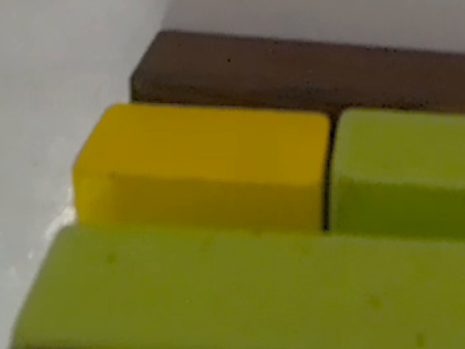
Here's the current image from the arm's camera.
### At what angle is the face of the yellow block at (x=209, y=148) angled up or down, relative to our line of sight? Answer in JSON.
{"direction": "up", "degrees": 51}

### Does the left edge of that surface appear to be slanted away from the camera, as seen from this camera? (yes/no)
yes

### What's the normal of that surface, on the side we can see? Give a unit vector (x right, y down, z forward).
(-0.11, -0.75, -0.65)

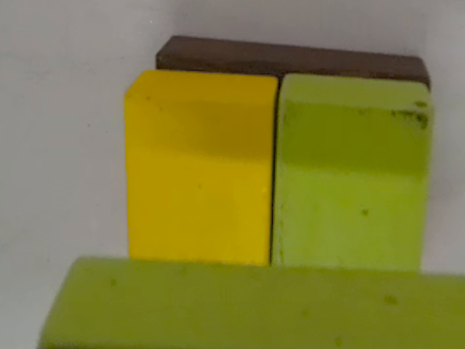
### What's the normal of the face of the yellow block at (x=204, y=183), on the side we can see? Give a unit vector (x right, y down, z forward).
(-0.18, 0.42, -0.89)

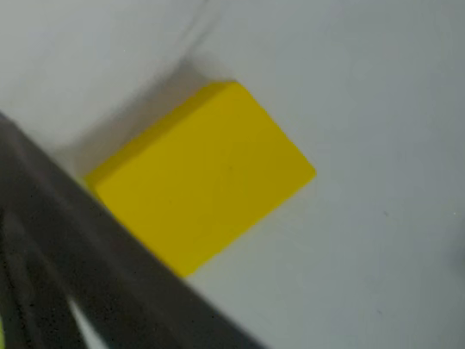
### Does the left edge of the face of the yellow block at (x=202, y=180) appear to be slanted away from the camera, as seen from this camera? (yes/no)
no

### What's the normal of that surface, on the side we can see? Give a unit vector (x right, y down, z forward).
(0.50, 0.03, -0.87)

